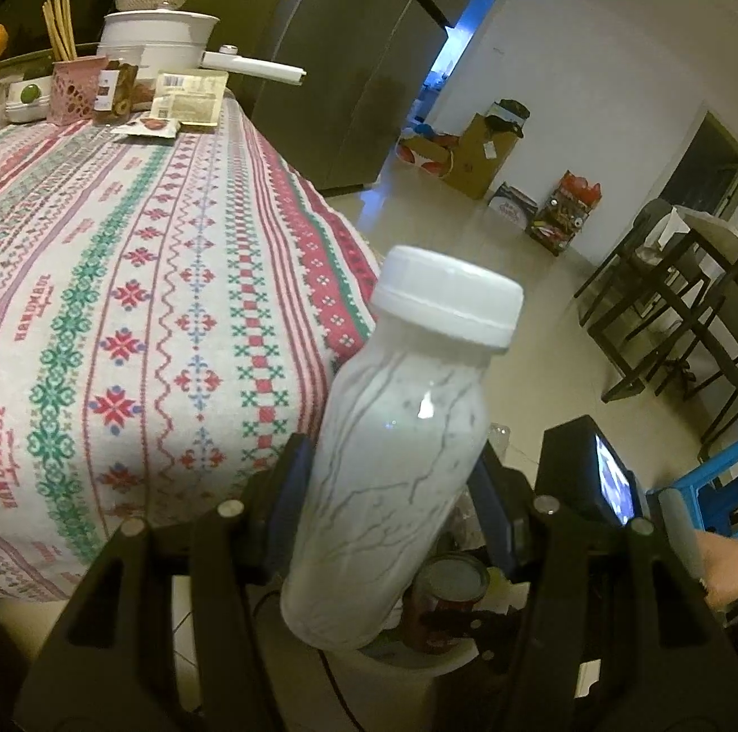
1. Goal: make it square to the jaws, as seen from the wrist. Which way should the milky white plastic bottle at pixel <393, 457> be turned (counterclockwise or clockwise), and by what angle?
turn it counterclockwise by 19°
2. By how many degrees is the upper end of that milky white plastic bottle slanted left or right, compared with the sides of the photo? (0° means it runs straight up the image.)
right by 21°
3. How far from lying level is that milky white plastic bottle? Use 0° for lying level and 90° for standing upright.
56°
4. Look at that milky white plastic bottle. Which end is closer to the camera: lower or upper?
the upper end
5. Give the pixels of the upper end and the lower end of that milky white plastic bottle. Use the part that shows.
<463, 261> and <314, 646>
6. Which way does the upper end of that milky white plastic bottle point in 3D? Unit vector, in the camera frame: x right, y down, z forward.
[0.32, -0.94, -0.14]
